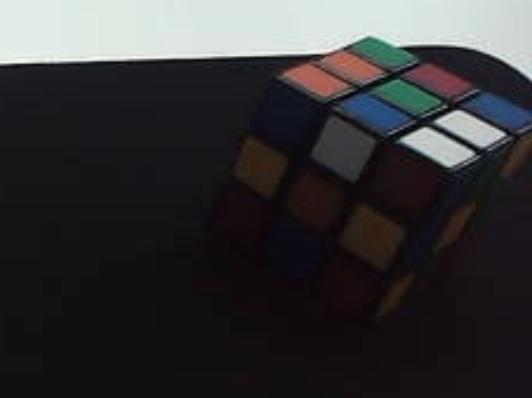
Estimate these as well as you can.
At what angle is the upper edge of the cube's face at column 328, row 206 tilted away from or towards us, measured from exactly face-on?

Towards us by 20°.

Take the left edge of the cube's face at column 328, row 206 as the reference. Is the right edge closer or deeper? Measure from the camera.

Closer.

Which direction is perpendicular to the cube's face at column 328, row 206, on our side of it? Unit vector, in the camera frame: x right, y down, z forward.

(-0.52, 0.29, -0.80)

